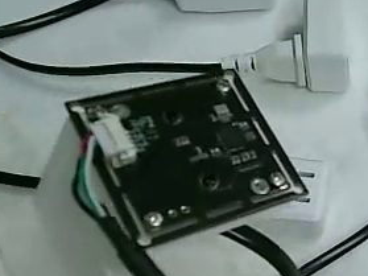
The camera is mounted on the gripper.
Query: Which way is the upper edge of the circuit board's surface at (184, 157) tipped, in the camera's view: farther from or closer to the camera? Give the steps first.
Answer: Normal (right, down, forward): (-0.01, -0.55, -0.83)
Result: farther
